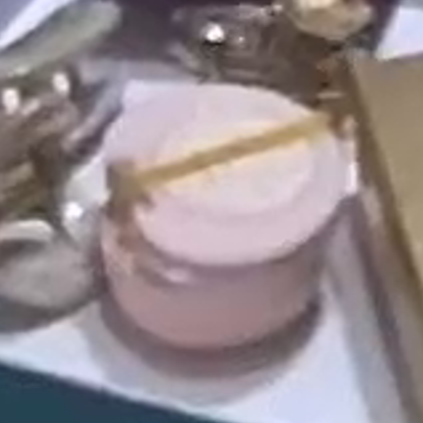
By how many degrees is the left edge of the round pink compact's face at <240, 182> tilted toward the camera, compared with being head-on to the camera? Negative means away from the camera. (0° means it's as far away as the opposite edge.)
1

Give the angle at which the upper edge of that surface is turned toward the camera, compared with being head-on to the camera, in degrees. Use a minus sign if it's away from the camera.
-45

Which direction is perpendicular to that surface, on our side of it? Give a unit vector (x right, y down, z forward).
[-0.01, -0.69, -0.72]

